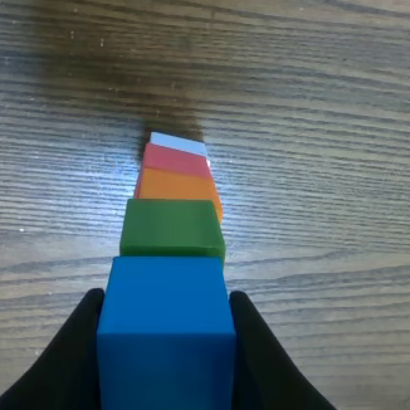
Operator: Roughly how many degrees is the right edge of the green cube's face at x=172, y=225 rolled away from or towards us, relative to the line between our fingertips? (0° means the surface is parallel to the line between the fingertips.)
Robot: 1 degree away from us
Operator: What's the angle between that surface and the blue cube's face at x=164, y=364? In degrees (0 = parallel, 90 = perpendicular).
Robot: 78 degrees
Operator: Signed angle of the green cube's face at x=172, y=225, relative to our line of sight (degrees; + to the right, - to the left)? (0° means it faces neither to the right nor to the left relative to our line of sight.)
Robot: 5
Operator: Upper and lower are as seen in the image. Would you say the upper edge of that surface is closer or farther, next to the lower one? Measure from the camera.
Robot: farther
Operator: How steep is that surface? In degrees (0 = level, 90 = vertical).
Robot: 84 degrees
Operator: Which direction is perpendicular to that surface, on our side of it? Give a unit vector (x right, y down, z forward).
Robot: x=0.08, y=-0.86, z=-0.51
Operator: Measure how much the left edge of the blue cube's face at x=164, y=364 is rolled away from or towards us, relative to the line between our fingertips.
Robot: 2 degrees towards us
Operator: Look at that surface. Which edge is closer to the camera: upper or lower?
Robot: the upper edge
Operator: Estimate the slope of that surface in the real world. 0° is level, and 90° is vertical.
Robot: 6 degrees
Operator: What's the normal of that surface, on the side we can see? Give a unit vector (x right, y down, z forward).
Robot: x=0.11, y=0.32, z=-0.94
